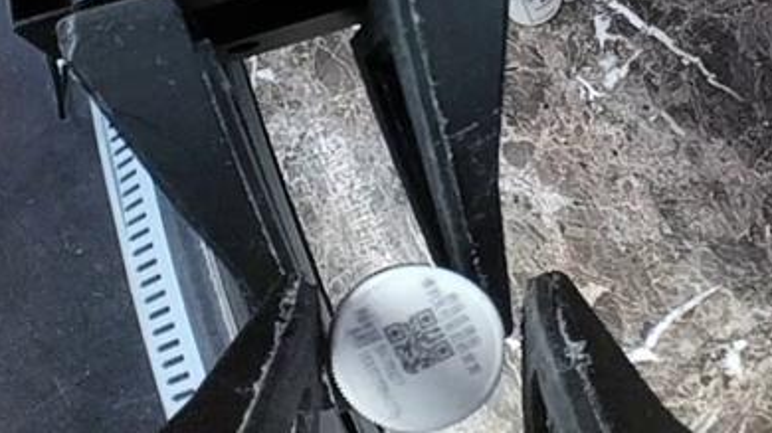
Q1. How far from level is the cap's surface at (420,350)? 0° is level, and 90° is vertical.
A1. 23 deg.

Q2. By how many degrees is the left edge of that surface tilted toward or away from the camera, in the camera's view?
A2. 4 deg toward the camera.

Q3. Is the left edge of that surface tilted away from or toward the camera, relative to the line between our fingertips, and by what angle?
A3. 5 deg toward the camera.

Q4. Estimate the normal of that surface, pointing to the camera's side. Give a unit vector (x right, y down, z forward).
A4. [0.03, -0.18, -0.98]

